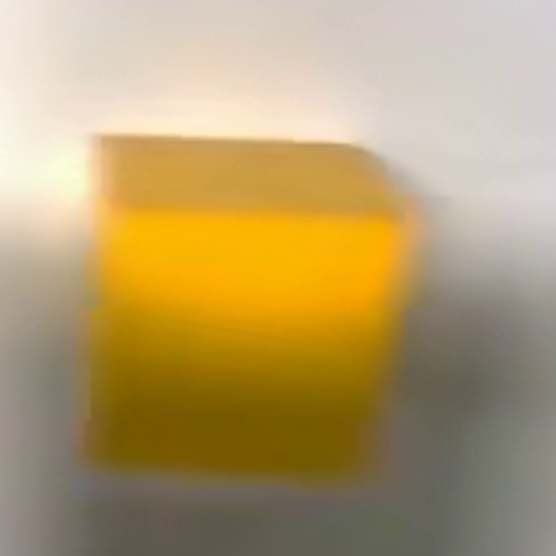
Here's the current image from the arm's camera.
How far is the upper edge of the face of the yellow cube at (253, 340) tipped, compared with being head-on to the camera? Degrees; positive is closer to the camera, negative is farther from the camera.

23

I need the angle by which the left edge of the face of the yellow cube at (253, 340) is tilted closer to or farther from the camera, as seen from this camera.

8° closer

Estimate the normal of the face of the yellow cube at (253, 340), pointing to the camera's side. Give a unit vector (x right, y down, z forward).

[0.14, 0.34, -0.93]

